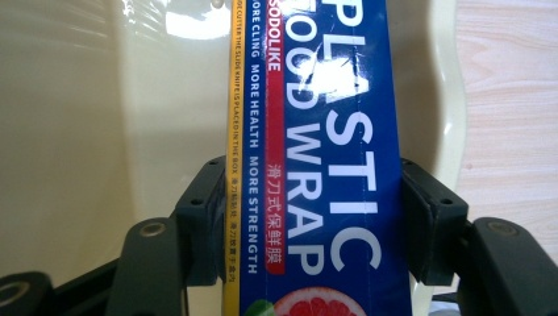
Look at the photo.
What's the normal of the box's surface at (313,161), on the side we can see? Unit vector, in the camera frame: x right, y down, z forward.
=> [0.06, -0.11, -0.99]
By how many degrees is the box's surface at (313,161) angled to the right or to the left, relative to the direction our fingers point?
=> 4 degrees to the right
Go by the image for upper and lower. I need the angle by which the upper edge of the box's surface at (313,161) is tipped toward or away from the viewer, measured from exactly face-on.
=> 6 degrees away from the viewer
